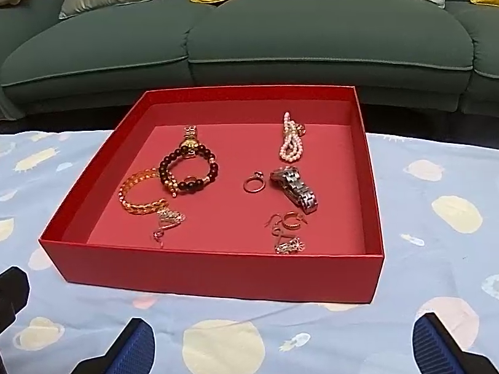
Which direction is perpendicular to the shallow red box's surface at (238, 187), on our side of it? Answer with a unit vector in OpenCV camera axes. (-0.09, -0.76, -0.64)
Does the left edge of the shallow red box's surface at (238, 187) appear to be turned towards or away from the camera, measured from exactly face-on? away
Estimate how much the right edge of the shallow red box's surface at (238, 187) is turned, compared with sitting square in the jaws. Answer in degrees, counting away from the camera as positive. -2
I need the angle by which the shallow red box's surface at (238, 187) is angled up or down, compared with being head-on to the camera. up by 50°
